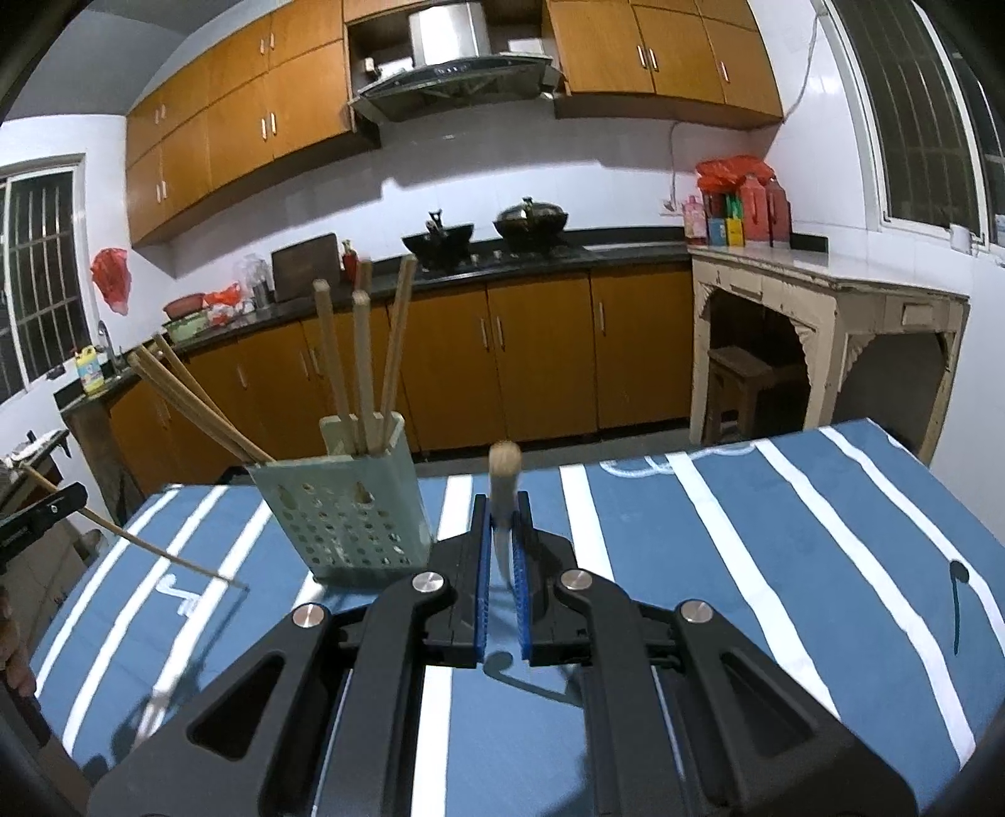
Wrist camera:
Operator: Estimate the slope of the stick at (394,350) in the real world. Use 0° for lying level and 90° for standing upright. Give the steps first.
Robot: Ends: lower (383,447); upper (410,255)
Axis, upper to lower (right, down, forward): (-0.24, 0.85, 0.46)
Up: (-0.12, -0.90, -0.43)
Result: 69 degrees.
